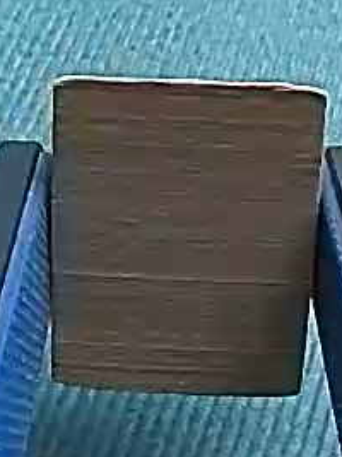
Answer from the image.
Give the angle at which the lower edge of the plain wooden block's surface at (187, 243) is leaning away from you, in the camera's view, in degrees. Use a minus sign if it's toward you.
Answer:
26
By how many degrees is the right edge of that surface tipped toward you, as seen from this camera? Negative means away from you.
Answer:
1
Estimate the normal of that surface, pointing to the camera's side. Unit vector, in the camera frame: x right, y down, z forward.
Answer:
x=-0.03, y=0.42, z=-0.91
